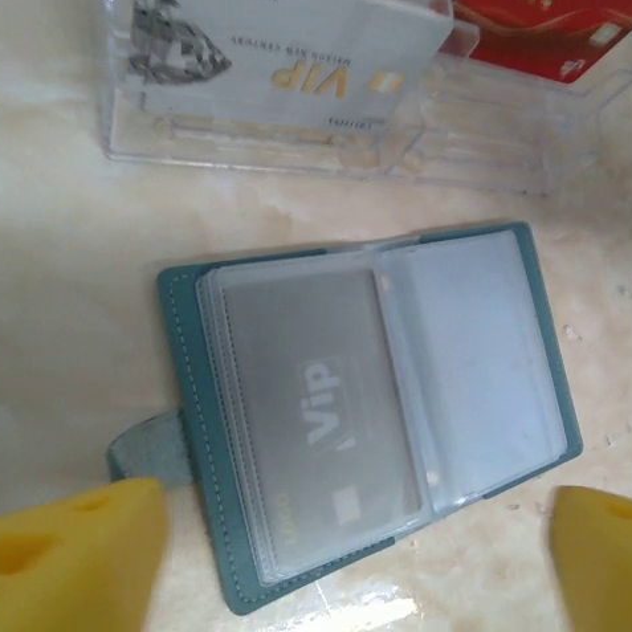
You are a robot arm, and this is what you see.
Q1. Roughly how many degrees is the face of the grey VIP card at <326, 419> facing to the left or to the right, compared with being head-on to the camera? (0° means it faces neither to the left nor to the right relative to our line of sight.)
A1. 23° right.

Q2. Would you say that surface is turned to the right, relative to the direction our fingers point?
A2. Yes.

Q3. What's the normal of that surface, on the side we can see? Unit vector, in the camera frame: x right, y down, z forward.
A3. (0.38, -0.15, -0.91)

